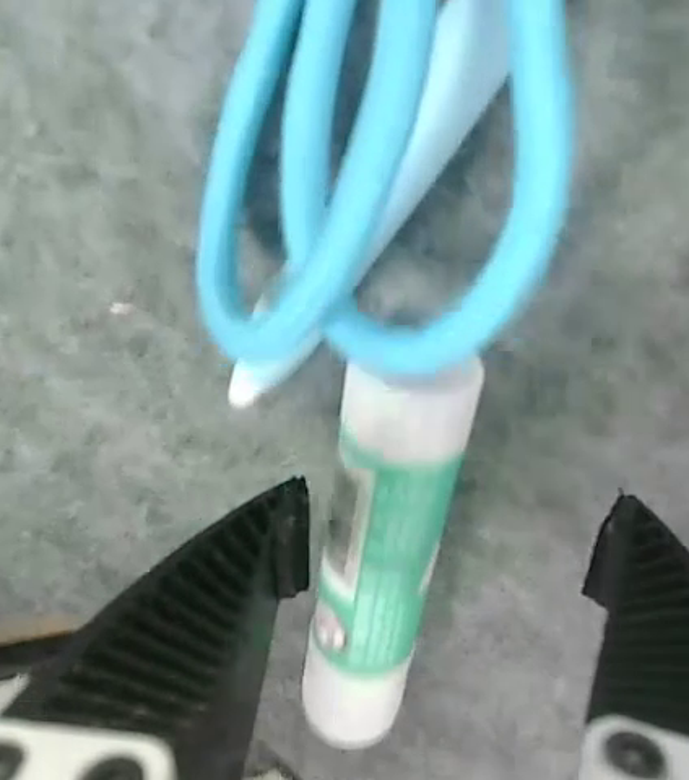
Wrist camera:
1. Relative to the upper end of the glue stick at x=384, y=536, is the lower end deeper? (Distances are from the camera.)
yes
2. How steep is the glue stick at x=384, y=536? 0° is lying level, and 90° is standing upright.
2 degrees
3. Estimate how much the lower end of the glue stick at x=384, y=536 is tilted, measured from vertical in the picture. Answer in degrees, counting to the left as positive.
12
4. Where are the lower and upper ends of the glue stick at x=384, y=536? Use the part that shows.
x=340, y=748 and x=423, y=347
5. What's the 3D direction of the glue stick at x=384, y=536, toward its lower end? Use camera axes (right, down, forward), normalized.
(-0.13, 0.86, 0.49)
